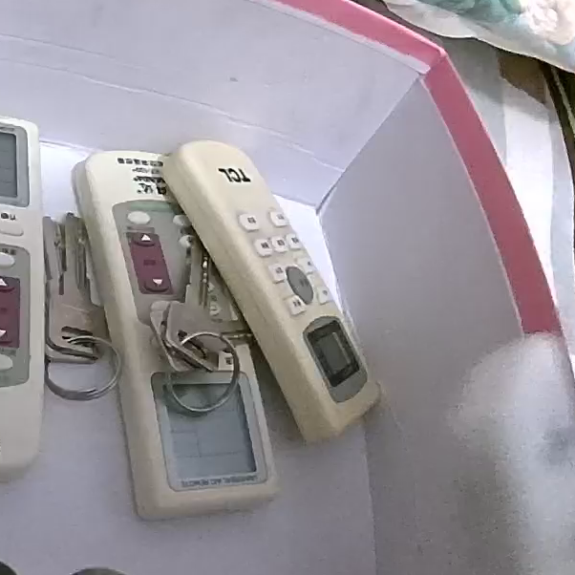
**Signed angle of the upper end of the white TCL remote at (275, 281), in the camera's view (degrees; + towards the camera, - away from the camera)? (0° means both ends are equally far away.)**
-13

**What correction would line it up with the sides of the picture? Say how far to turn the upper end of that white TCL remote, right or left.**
Turn it 28° right.

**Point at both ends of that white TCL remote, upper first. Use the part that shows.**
(192, 140) and (345, 429)

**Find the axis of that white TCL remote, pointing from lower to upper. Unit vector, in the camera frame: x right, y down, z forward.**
[-0.48, -0.86, 0.19]

